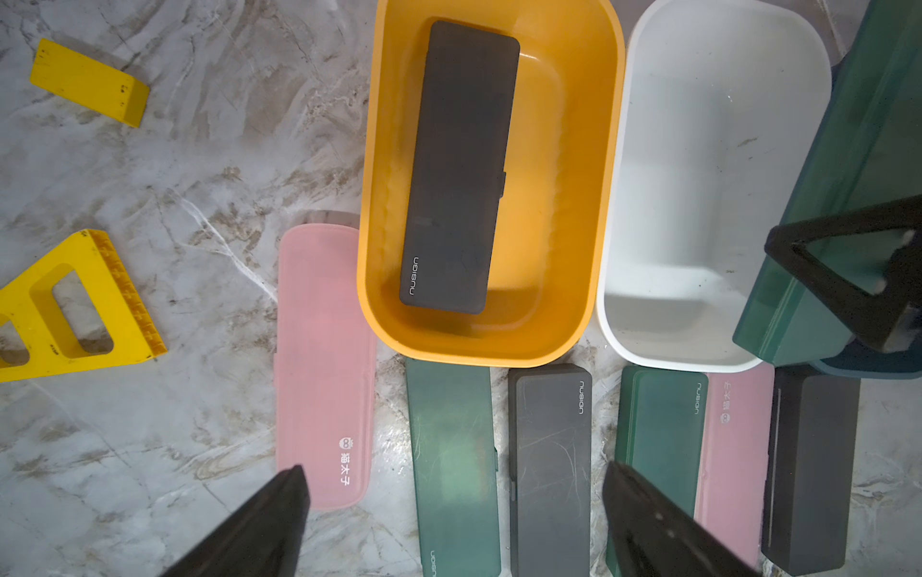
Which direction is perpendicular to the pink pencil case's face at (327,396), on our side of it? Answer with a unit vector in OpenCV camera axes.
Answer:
x=0.12, y=0.06, z=-0.99
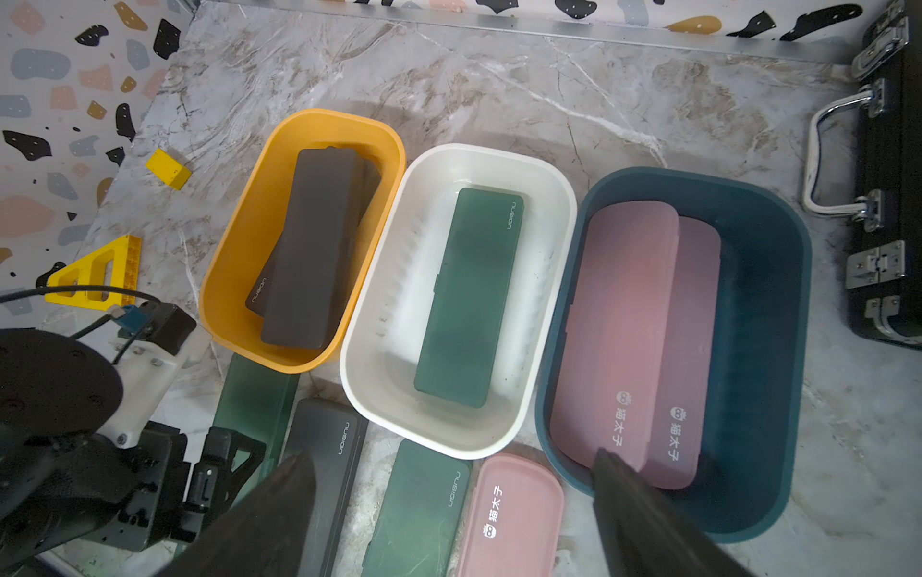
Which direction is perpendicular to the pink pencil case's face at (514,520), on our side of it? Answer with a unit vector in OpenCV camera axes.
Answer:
x=-0.11, y=-0.22, z=-0.97
